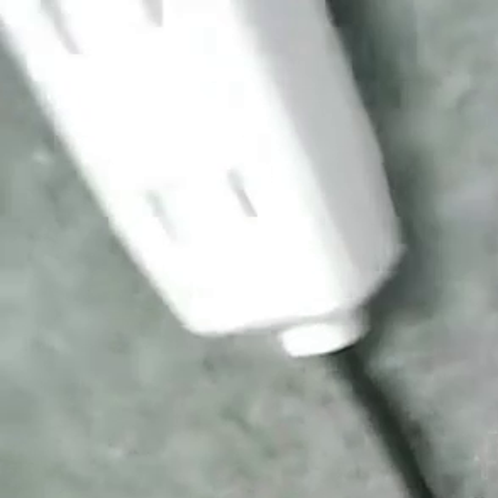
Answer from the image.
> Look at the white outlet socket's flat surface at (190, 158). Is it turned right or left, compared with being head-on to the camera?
Left.
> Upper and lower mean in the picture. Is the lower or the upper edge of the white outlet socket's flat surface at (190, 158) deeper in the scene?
The lower edge.
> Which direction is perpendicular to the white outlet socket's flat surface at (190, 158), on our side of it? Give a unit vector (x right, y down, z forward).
(-0.43, 0.44, -0.79)
